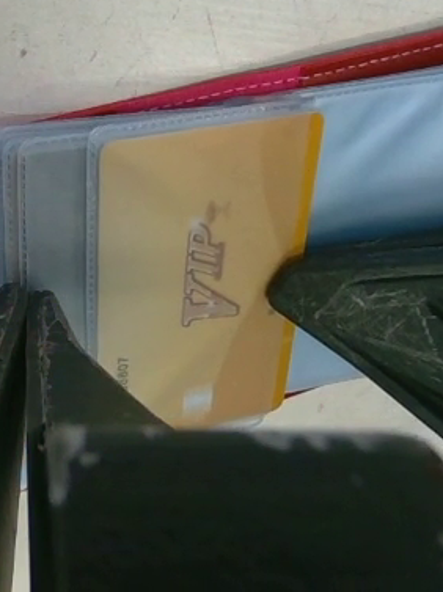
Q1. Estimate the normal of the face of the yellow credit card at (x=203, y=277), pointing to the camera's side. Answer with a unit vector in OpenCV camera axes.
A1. x=0.50, y=0.47, z=-0.72

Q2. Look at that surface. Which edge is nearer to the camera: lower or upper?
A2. upper

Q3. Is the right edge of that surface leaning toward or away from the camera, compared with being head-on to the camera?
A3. away

